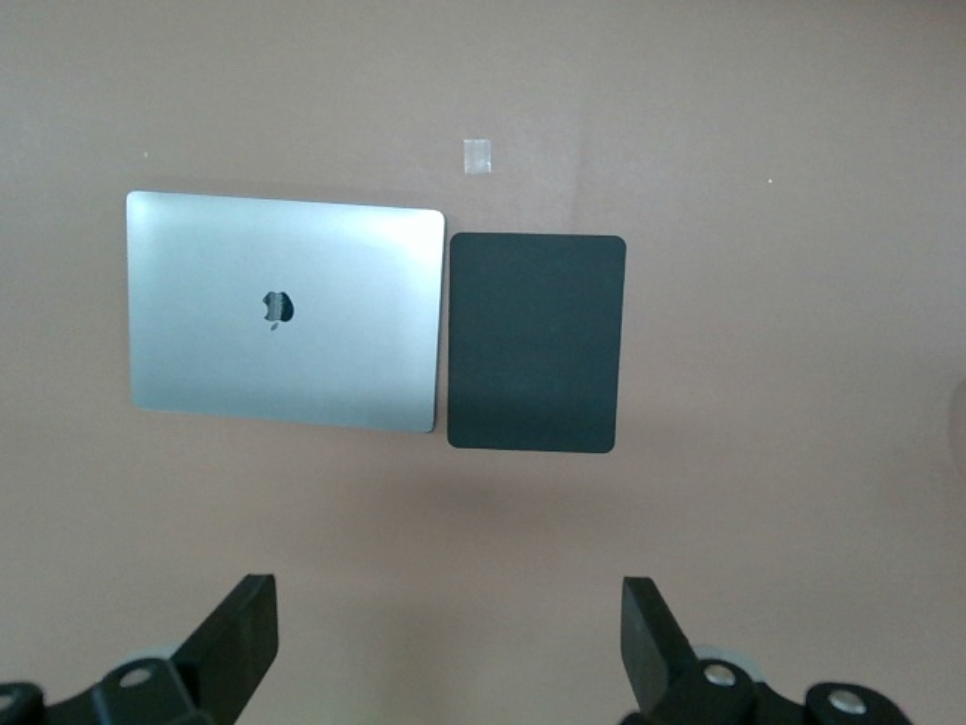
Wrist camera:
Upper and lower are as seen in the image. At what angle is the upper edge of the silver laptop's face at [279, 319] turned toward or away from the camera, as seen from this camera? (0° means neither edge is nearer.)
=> 5° toward
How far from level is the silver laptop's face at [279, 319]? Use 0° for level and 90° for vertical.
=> 0°
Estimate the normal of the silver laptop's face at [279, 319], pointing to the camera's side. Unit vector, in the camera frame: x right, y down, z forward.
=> x=-0.07, y=0.15, z=-0.99
